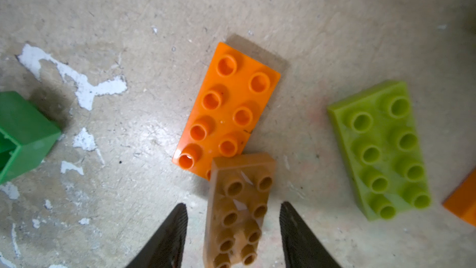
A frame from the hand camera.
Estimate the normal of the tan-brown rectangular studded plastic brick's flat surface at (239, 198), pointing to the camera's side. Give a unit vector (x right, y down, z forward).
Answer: x=0.24, y=0.36, z=-0.90
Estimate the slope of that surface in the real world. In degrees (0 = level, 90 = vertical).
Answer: 16°
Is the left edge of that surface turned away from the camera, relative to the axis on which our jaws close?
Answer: No
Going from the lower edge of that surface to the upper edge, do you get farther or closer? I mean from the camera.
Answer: Closer
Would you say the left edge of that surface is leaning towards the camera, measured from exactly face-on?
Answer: Yes
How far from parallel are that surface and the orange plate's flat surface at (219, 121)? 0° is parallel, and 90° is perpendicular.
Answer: 17°
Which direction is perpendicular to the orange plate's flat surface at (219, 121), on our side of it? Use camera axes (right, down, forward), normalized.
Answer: x=-0.06, y=0.35, z=-0.94
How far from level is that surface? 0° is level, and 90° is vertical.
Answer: 1°
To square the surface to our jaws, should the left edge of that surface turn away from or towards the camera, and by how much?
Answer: Turn it 5° towards the camera
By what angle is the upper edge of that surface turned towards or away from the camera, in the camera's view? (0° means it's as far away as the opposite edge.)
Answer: 17° towards
